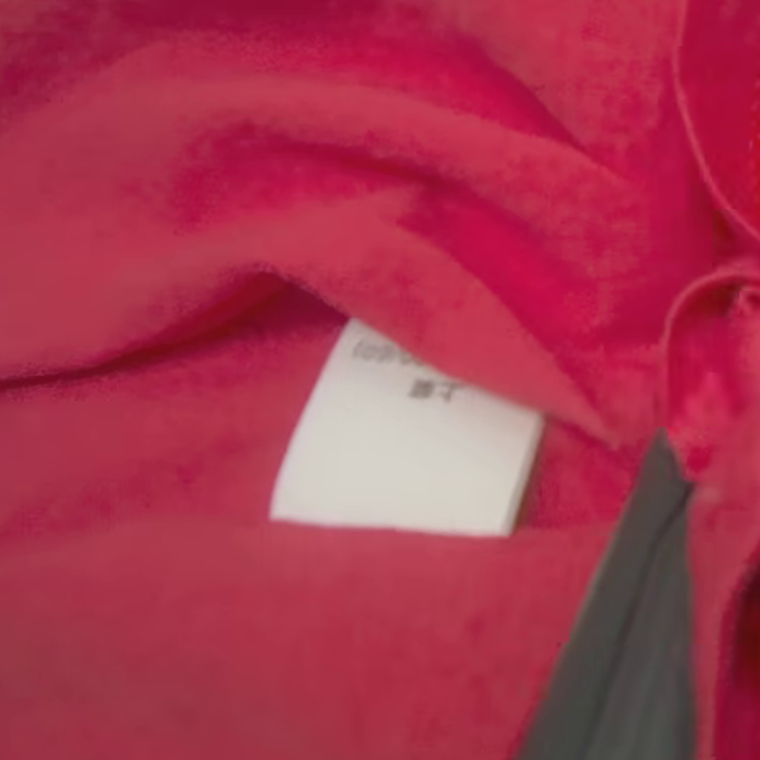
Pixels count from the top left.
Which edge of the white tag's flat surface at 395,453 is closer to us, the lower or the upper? Lower.
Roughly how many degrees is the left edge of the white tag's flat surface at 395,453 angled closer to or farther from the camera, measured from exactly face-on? 36 deg farther.
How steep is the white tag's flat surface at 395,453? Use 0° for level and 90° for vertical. 2 deg.
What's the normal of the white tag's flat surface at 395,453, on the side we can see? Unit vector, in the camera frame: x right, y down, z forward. [-0.58, -0.35, -0.74]
